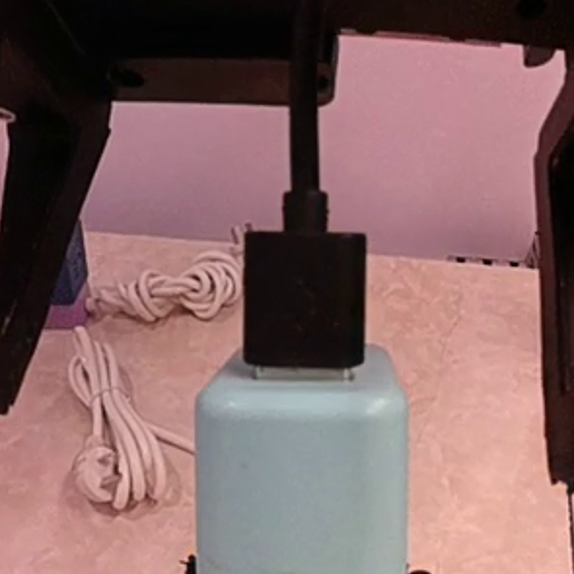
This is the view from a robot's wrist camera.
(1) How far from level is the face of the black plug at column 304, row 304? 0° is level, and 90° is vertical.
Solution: 60 degrees
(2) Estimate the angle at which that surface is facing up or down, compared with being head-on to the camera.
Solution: down by 1 degree
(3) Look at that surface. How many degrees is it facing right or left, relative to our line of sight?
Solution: left by 1 degree
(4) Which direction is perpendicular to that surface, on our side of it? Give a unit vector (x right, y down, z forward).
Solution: (-0.05, 0.00, -1.00)
